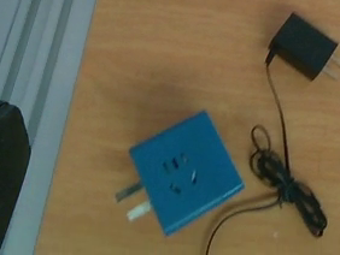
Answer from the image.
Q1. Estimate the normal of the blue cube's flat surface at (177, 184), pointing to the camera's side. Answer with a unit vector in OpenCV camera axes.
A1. x=-0.01, y=-0.16, z=-0.99

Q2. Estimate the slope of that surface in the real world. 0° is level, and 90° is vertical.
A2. 0°

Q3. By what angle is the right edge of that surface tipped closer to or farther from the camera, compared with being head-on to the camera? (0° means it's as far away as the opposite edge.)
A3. 1° farther

